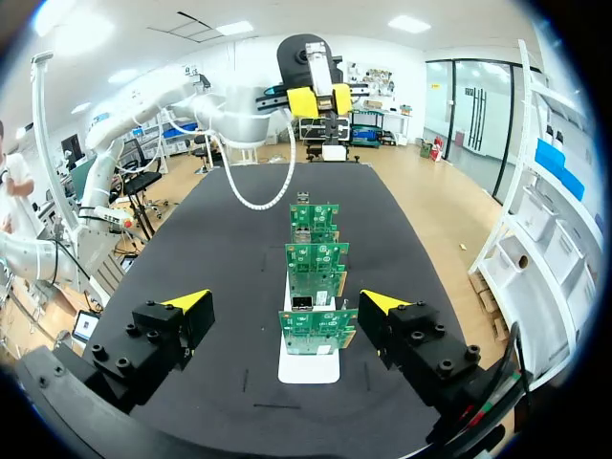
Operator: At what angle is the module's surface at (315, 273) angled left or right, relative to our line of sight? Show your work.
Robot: Normal (right, down, forward): (0.01, 0.59, -0.81)
Result: 3° right
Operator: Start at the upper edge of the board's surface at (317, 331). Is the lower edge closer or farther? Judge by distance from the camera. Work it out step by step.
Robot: Normal (right, down, forward): (0.02, 0.61, -0.80)
Result: farther
